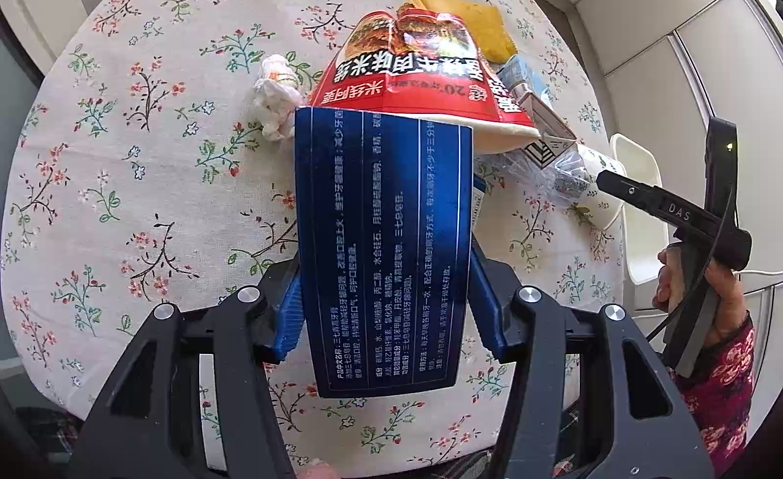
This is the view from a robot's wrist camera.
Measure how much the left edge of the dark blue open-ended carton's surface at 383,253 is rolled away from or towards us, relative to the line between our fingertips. 13 deg towards
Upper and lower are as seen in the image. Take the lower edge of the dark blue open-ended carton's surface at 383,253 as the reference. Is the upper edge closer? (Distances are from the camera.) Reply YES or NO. YES
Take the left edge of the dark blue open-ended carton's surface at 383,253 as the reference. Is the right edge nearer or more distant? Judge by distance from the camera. more distant
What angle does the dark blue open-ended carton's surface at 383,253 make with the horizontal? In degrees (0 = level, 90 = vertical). 18 deg
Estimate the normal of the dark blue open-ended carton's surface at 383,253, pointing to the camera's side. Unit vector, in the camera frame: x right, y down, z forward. x=0.24, y=0.22, z=-0.94
